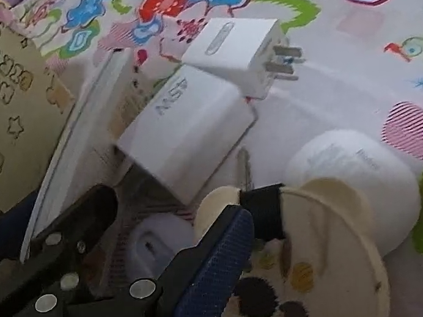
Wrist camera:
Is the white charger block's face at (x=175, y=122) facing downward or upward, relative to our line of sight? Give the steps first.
Normal (right, down, forward): x=-0.40, y=-0.52, z=-0.75
Result: Up.

